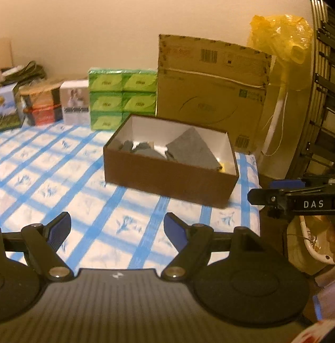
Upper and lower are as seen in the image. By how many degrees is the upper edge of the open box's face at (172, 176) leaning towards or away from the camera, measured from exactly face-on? 39 degrees towards
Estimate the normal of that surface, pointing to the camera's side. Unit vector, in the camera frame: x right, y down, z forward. x=-0.16, y=0.60, z=-0.78
